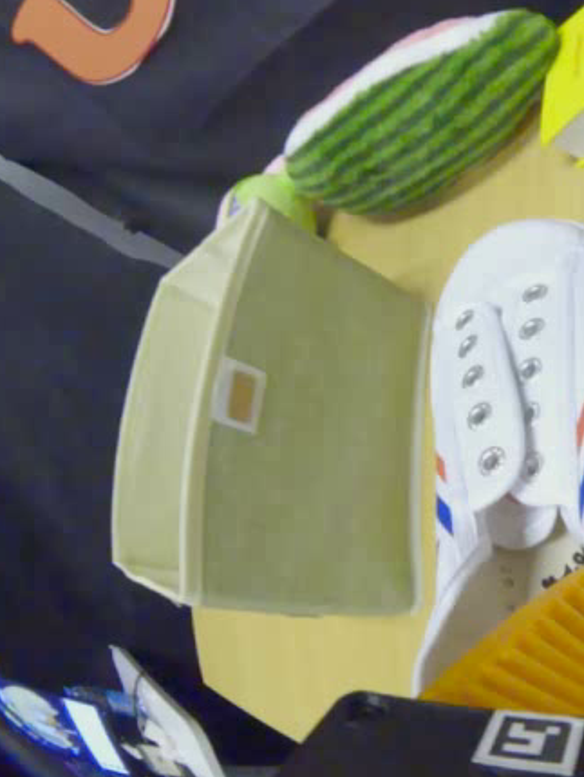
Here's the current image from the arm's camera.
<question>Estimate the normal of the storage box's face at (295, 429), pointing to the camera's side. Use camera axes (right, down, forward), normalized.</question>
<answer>[0.49, -0.17, -0.85]</answer>
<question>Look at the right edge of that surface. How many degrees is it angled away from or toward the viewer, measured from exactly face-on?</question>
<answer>30 deg away</answer>
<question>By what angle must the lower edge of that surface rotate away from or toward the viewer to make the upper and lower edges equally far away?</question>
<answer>Turn it 8 deg away from the viewer</answer>
